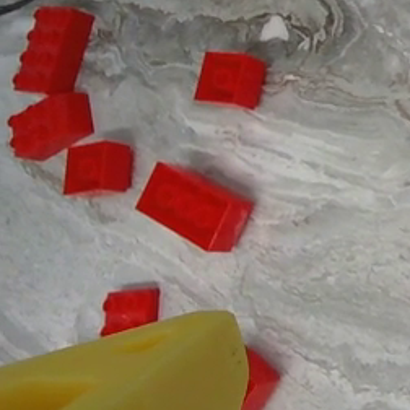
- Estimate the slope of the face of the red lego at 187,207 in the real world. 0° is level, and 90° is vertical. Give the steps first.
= Normal (right, down, forward): (-0.67, -0.07, -0.73)
Up: (-0.67, -0.11, -0.74)
Result: 2 deg
